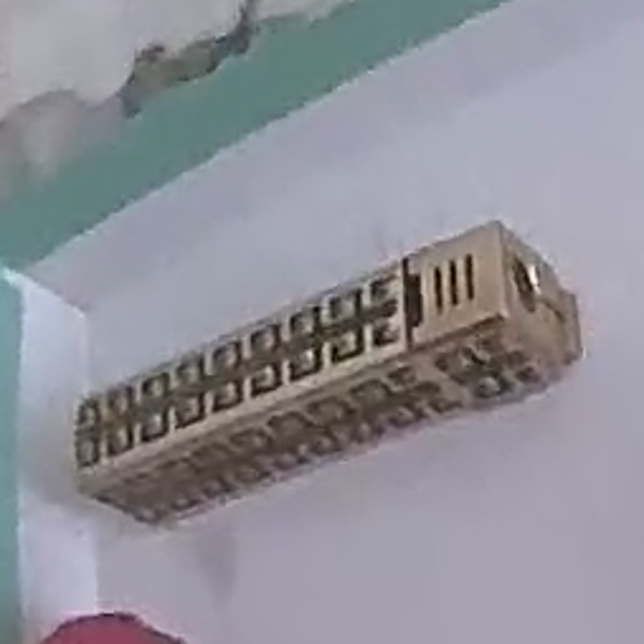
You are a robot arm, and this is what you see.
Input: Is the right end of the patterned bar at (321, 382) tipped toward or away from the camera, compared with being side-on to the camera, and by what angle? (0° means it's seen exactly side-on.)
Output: 30 deg toward the camera
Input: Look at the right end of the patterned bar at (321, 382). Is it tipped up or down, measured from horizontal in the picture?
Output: up
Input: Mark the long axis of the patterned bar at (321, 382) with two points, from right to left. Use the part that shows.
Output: (571, 282) and (75, 487)
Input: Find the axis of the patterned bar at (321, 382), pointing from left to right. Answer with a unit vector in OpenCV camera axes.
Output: (0.82, -0.33, -0.48)
